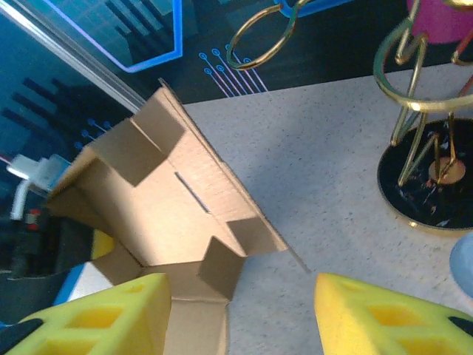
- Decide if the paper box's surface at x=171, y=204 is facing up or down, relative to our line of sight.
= down
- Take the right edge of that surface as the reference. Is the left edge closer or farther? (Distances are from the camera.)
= farther
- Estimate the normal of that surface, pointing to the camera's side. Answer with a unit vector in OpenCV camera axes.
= (-0.47, 0.58, -0.67)
